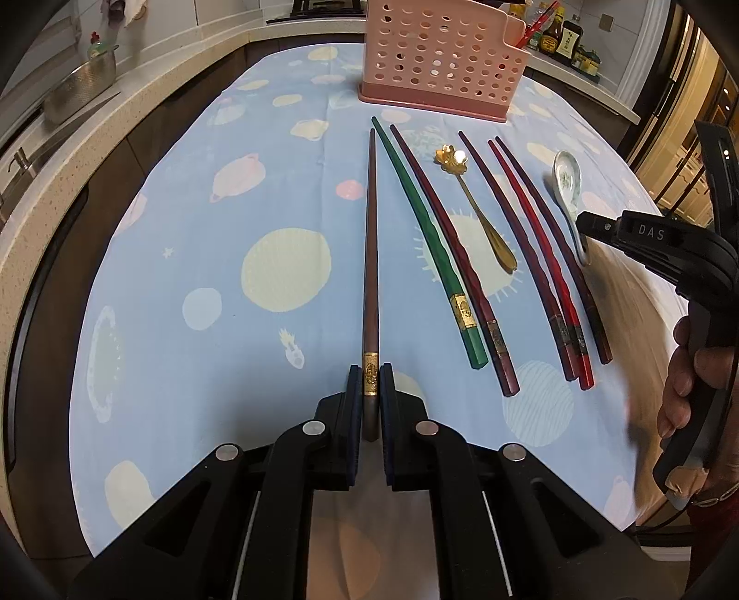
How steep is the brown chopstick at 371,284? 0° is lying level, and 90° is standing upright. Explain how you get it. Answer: Ends: upper 372,128; lower 369,441
Axis, lower to upper (right, down, forward): [0.01, -0.88, 0.47]
Up: [0.07, -0.46, -0.88]
Result: 1 degree.
